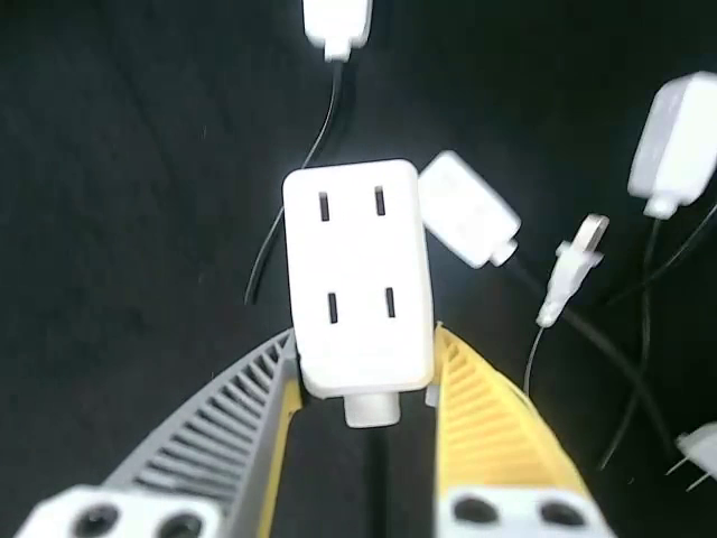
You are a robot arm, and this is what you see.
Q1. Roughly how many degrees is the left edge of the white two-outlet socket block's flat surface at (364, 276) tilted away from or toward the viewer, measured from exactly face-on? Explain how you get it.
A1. Normal (right, down, forward): (-0.05, -0.10, -0.99)
Result: 2° away

